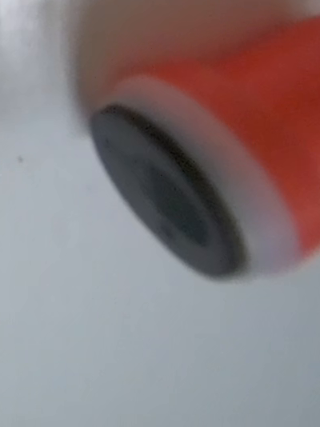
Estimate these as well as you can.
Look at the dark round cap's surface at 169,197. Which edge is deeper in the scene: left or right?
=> The left edge.
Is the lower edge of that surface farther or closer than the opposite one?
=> Farther.
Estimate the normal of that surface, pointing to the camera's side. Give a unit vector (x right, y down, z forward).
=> x=-0.71, y=0.57, z=-0.41
